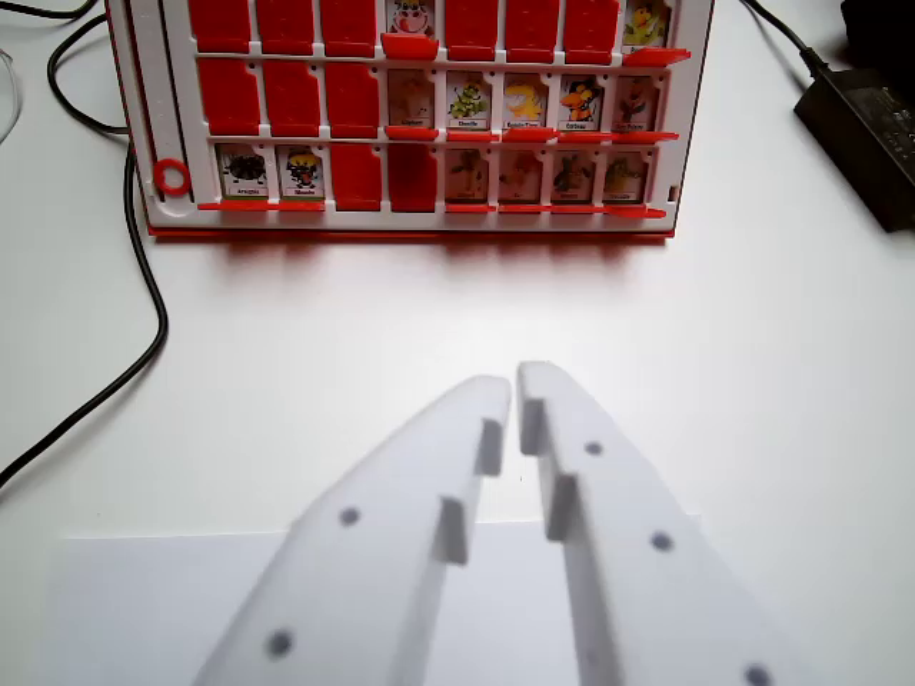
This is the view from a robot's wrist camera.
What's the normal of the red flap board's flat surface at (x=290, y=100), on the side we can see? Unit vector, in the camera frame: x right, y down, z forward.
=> x=0.09, y=0.41, z=-0.91
